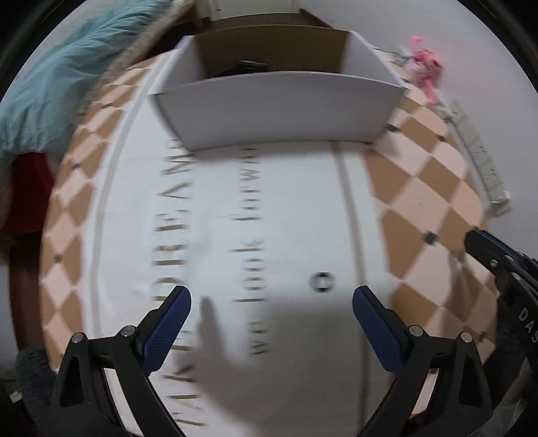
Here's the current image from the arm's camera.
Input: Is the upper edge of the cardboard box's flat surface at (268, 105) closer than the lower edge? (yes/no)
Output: Yes.
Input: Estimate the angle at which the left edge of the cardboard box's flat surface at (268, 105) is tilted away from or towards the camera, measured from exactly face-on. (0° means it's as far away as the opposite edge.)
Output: Towards by 6°.
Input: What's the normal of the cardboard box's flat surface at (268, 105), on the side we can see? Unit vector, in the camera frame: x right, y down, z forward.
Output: x=0.08, y=0.95, z=-0.31
